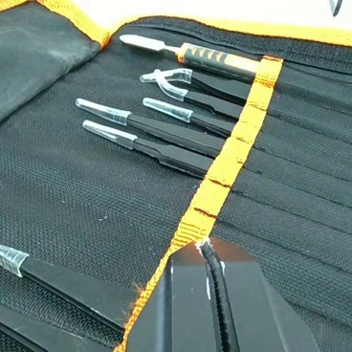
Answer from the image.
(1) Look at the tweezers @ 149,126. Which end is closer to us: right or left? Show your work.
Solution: Ends: right 220,149; left 75,102
Axis, left to right (right, down, forward): [0.91, 0.32, -0.25]
Result: the right end
